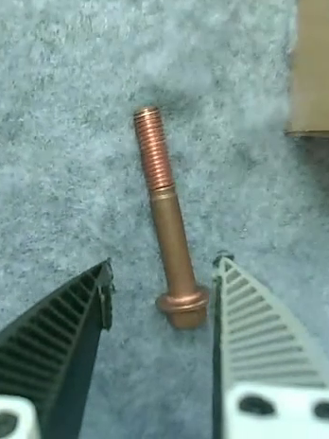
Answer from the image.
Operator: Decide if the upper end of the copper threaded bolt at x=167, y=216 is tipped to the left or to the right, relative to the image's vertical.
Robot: Left
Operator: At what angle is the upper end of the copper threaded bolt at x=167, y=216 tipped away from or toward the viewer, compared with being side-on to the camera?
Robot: Toward by 8°
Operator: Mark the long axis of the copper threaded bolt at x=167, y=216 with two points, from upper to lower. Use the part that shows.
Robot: x=144, y=107 and x=190, y=327
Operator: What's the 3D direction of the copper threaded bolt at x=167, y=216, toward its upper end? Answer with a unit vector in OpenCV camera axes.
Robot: x=-0.20, y=-0.97, z=-0.13
